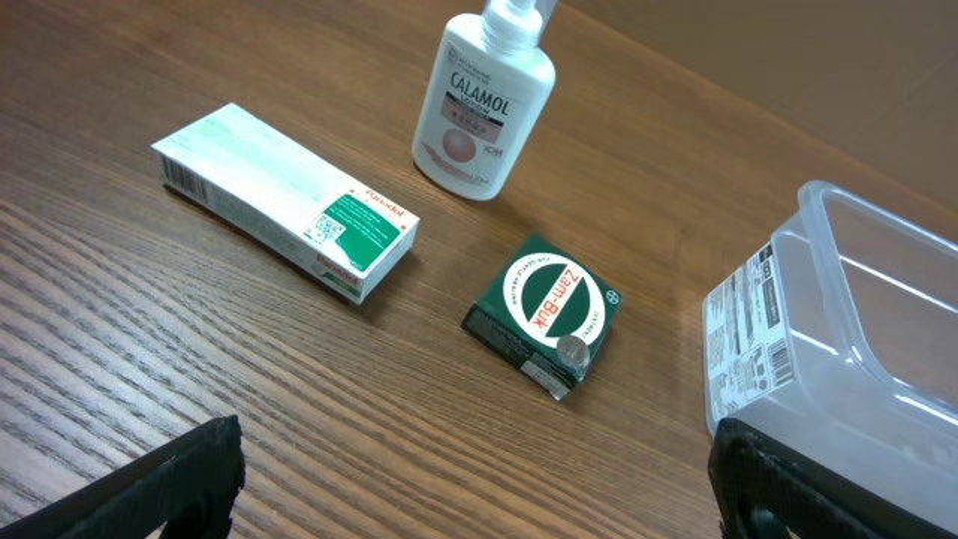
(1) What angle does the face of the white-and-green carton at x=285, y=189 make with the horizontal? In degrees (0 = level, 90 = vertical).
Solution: 2°
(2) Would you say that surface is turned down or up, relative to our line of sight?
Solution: Up
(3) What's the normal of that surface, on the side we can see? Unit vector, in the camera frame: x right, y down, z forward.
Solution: x=0.28, y=-0.58, z=-0.76
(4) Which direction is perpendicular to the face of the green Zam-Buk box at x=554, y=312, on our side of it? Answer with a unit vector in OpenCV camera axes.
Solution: x=0.27, y=-0.52, z=-0.81
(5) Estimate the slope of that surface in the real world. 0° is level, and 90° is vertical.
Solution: 5°
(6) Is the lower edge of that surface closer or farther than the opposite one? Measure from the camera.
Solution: Closer
